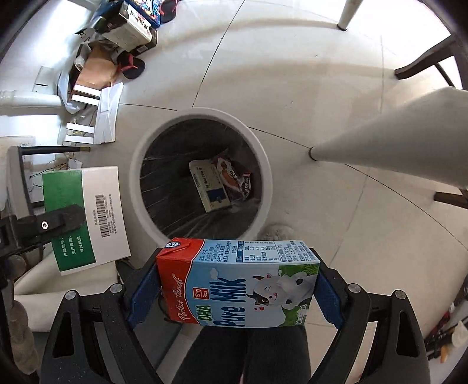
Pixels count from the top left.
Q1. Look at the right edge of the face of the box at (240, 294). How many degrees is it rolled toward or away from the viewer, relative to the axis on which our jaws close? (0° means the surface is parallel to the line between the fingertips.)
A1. toward the viewer by 4°

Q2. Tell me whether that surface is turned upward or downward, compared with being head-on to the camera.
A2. downward

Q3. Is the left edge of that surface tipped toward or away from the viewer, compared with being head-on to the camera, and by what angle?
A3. away from the viewer by 2°

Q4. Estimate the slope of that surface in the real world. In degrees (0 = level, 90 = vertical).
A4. 8°

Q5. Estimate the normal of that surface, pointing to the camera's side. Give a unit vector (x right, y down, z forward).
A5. x=-0.06, y=0.09, z=-0.99

